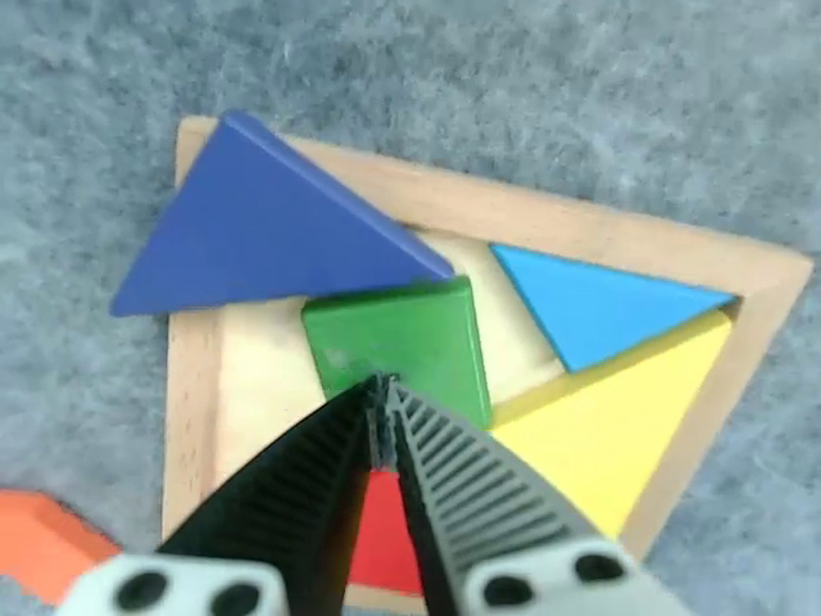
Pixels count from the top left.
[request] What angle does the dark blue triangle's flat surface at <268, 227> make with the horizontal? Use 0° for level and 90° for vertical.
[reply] 2°
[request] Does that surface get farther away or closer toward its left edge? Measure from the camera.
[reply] farther away
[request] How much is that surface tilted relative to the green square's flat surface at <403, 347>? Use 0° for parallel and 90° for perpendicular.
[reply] 3°
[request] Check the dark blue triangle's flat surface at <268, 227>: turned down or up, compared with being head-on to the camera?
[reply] down
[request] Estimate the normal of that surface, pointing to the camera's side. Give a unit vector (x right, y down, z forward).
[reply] (-0.08, 0.45, -0.89)
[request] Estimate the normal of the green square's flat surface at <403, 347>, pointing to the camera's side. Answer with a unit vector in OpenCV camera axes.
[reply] (-0.03, 0.44, -0.90)
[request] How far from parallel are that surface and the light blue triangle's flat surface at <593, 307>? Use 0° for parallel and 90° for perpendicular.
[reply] 1°
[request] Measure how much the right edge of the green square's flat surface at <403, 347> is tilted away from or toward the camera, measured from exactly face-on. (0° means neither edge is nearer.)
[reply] 3° toward the camera
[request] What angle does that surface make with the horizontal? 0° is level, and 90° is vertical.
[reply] 1°
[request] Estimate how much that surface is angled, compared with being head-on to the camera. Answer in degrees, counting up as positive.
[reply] -30
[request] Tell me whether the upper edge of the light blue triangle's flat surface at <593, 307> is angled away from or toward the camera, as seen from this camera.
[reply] toward the camera
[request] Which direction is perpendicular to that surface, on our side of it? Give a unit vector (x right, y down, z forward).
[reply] (-0.04, 0.43, -0.90)
